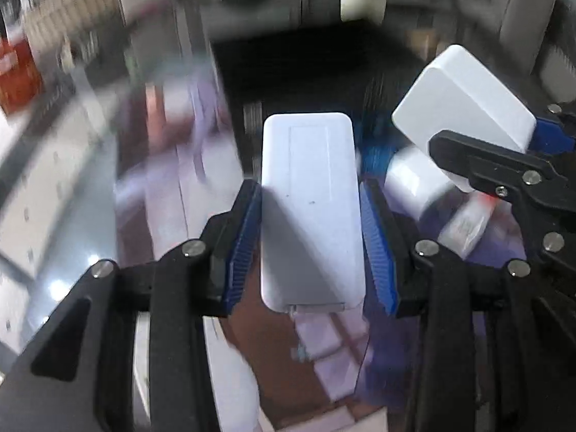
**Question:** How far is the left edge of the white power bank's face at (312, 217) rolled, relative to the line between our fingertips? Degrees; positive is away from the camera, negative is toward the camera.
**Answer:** 0

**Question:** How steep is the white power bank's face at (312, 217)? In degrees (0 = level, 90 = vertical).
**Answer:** 20 degrees

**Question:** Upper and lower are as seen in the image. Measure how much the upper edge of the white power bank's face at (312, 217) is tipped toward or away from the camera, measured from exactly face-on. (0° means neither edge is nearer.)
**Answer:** 11 degrees away

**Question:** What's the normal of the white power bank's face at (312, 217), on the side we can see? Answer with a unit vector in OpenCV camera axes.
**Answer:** [-0.06, -0.19, -0.98]

